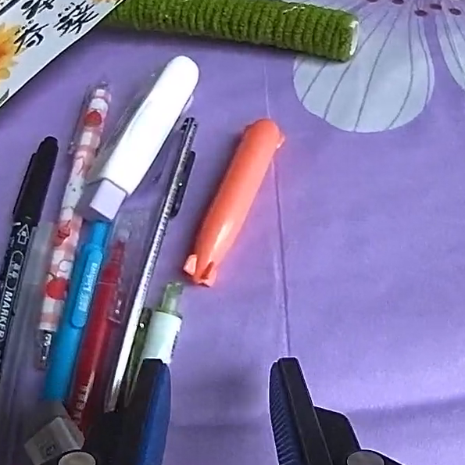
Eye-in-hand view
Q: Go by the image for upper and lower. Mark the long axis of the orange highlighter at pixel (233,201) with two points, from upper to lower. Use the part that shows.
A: (270,119) and (196,283)
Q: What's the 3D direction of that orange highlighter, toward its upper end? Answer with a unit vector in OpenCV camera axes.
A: [0.38, -0.86, 0.33]
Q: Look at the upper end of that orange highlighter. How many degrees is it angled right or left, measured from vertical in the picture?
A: 24° right
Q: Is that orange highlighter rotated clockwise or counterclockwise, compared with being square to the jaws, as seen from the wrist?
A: clockwise
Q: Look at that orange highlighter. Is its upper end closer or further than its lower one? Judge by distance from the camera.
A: further
